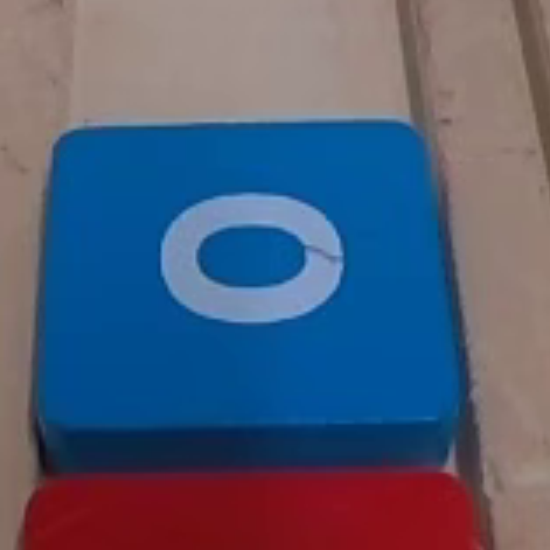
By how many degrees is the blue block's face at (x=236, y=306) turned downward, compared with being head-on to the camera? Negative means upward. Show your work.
Normal (right, down, forward): [0.02, -0.67, -0.75]
Result: -40
